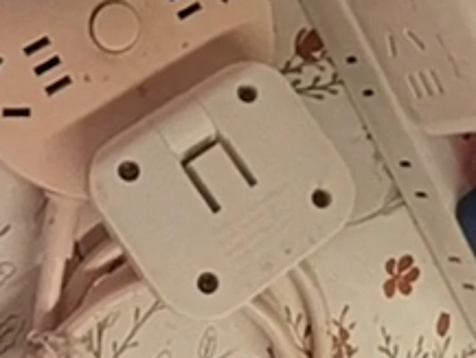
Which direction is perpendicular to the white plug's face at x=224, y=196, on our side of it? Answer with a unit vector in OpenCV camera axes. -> [0.22, -0.16, -0.96]
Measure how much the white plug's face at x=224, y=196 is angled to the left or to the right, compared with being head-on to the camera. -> Right by 12 degrees.
